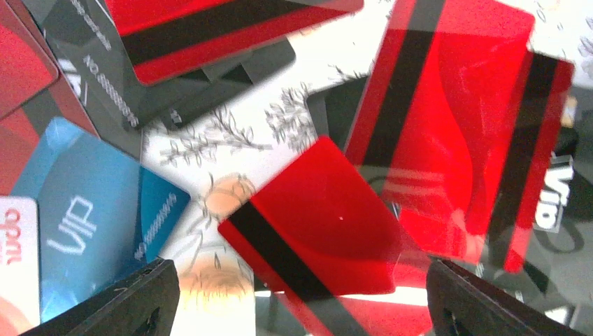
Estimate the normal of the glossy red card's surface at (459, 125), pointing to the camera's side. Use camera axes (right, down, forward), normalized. x=0.07, y=0.05, z=-1.00
